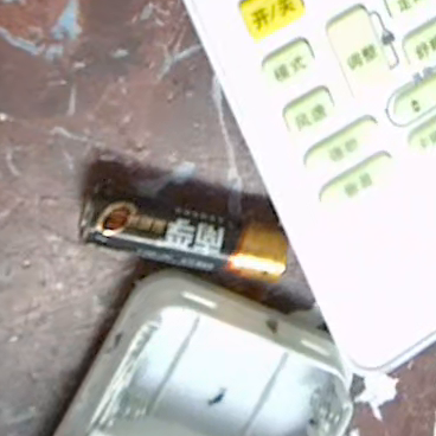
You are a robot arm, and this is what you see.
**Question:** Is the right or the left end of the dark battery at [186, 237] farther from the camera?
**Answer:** Right

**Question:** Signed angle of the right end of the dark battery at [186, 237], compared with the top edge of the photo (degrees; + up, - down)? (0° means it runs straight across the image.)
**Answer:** -12

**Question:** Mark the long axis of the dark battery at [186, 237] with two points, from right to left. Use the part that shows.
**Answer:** [288, 259] and [81, 214]

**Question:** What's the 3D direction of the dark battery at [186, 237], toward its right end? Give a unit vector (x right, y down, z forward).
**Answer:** (0.94, 0.21, 0.26)

